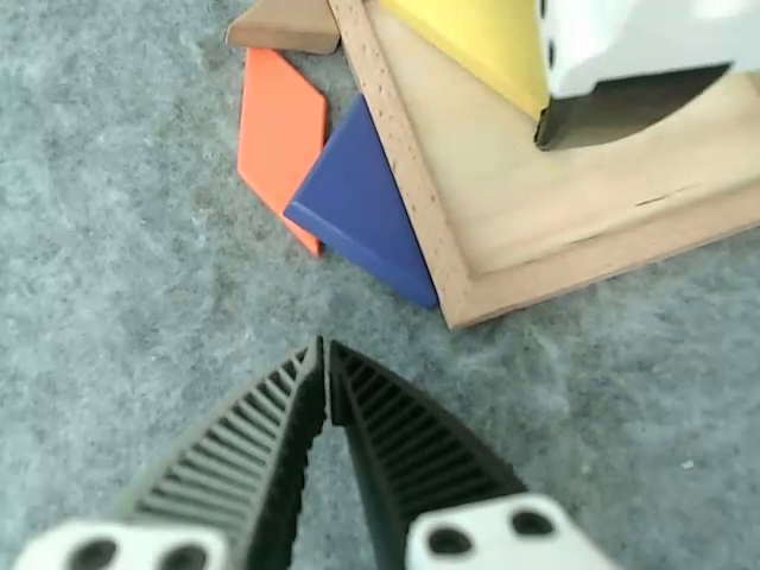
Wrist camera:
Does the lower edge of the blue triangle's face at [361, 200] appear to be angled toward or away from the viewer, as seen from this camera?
Toward
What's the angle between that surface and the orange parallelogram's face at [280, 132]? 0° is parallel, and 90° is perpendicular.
4 degrees
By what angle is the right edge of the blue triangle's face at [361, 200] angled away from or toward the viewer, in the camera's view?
0 degrees
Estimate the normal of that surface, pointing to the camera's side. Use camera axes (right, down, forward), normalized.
x=0.04, y=-0.17, z=-0.99
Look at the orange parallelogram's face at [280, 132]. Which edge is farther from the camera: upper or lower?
Upper
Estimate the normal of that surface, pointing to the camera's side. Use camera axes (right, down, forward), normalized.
x=-0.02, y=-0.18, z=-0.98
